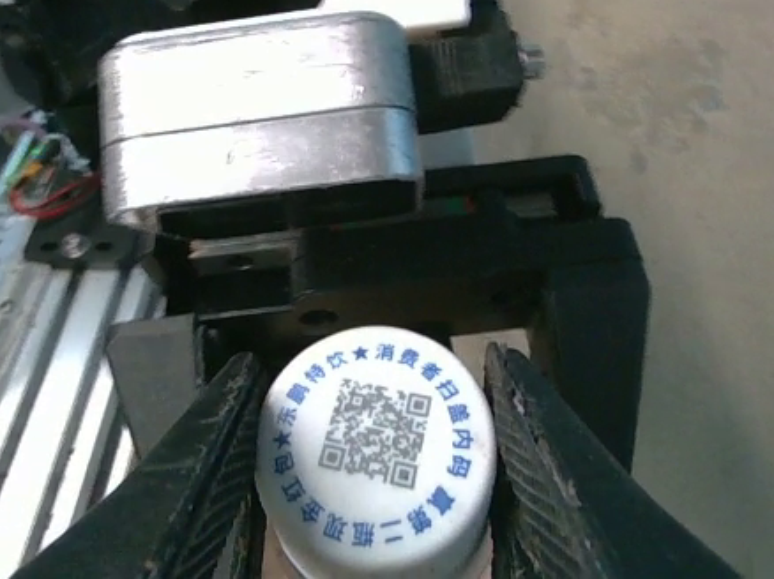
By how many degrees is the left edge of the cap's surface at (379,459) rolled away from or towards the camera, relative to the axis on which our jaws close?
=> Away from the camera by 3 deg
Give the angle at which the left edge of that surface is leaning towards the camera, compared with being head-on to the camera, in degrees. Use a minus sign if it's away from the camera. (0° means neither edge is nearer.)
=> -4
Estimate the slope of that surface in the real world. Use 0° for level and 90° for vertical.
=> 12 deg
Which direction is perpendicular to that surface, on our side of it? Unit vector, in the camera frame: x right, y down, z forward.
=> (-0.06, -0.32, -0.95)
